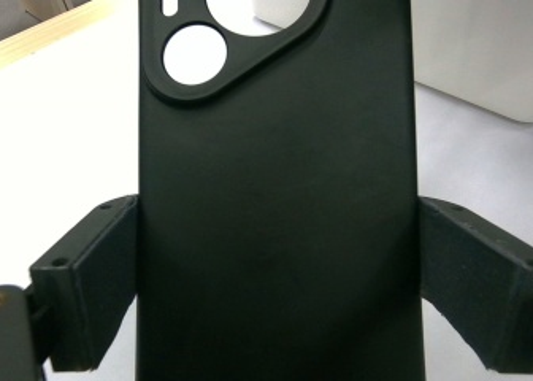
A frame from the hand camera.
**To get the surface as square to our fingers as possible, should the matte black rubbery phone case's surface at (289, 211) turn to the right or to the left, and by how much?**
Turn it to the right by 4 degrees.

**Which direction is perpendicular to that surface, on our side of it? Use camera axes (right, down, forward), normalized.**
(-0.02, -0.01, -1.00)

